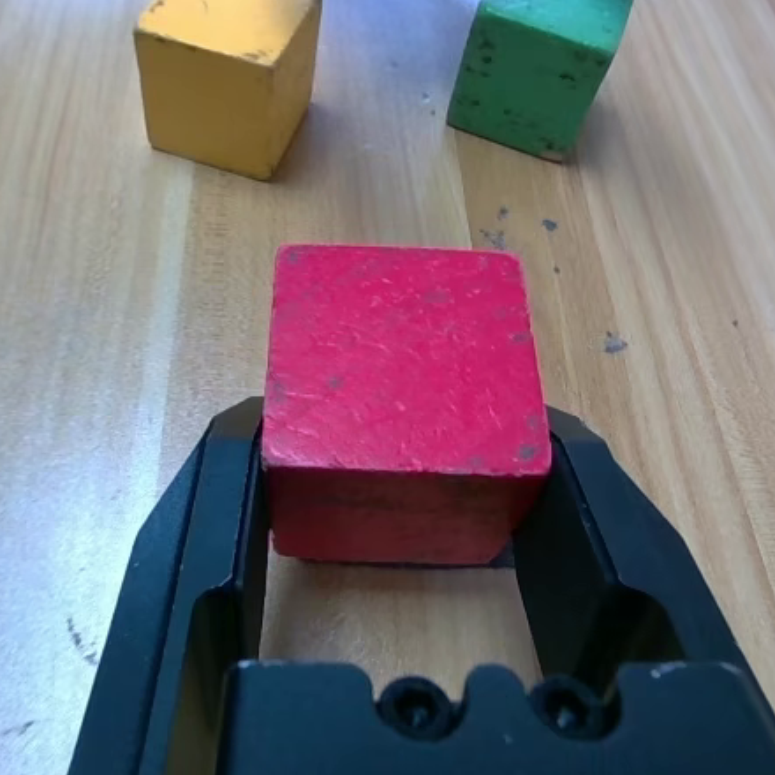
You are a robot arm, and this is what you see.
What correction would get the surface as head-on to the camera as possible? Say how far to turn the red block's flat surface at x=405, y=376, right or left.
turn it 9° left
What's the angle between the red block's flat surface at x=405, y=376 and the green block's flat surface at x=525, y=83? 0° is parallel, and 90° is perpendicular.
88°
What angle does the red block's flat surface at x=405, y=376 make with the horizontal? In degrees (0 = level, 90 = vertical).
3°
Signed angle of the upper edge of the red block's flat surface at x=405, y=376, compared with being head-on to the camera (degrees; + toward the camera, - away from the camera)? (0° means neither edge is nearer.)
-32
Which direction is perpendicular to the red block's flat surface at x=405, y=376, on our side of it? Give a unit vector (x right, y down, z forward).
(0.11, -0.52, -0.85)
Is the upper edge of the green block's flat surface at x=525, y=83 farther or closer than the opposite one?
closer
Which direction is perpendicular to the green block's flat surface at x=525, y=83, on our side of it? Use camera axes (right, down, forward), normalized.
(-0.32, 0.81, -0.49)
